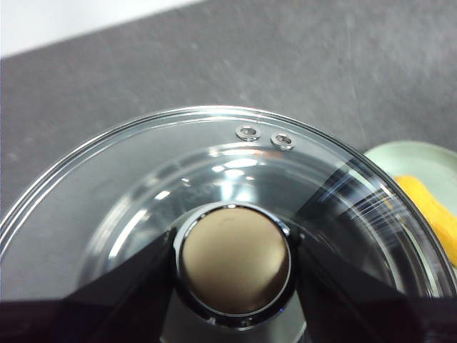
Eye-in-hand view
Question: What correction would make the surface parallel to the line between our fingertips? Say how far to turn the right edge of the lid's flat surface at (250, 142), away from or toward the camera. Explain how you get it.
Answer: Normal (right, down, forward): [-0.01, -0.47, -0.88]
Line between the fingertips: [1.00, -0.01, -0.02]
Result: turn it toward the camera by 1°

